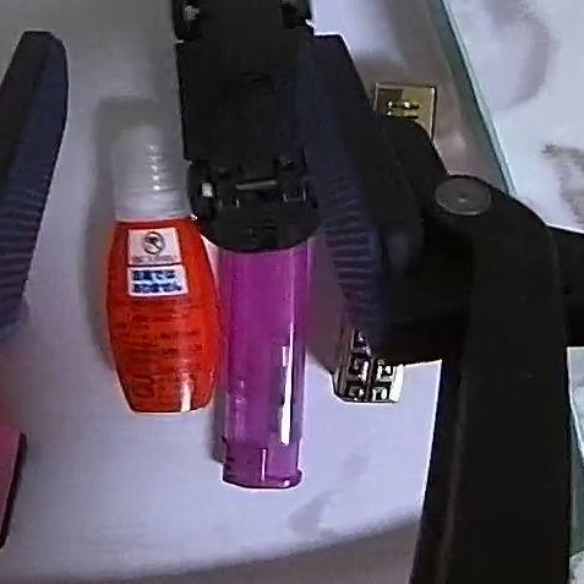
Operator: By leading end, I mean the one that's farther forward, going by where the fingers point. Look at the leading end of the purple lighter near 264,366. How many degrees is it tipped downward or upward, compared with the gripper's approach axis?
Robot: Up by 53 degrees
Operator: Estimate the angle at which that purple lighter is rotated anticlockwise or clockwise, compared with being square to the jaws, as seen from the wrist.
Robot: Clockwise by 1 degree
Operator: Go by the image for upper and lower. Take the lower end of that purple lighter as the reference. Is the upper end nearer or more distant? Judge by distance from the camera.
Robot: Nearer
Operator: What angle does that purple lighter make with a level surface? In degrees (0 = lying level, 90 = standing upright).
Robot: 0 degrees
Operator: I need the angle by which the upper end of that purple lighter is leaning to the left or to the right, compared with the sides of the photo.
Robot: Right by 2 degrees
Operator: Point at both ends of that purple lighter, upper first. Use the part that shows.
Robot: 267,243 and 258,488
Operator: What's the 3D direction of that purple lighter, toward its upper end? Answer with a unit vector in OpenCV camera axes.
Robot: (0.01, -0.98, -0.19)
